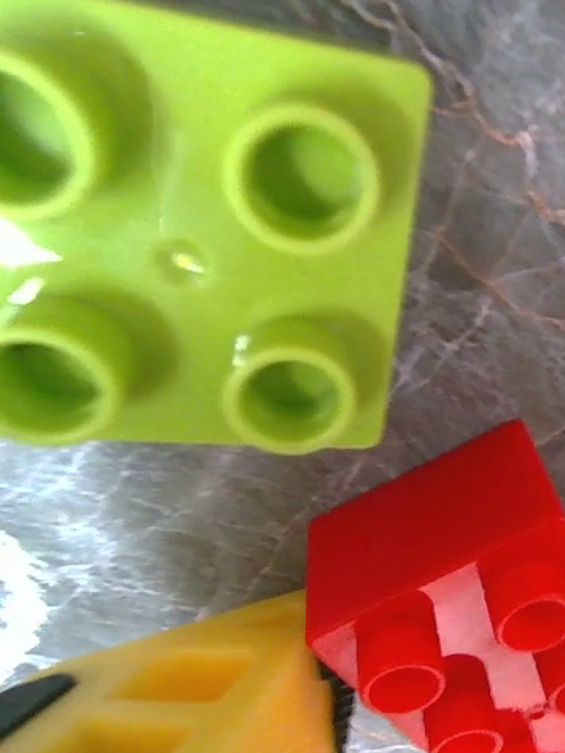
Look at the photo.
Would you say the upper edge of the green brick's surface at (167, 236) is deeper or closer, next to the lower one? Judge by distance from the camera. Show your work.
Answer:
Normal (right, down, forward): x=-0.05, y=0.45, z=-0.89
Result: closer
